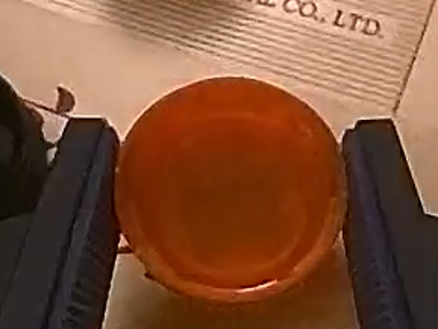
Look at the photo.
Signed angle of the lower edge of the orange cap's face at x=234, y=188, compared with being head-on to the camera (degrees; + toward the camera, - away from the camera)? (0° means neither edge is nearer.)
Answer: -3
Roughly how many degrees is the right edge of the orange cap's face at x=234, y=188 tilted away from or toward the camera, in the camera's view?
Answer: away by 1°
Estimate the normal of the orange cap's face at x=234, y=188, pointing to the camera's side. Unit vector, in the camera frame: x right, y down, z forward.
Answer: (0.00, 0.03, -1.00)
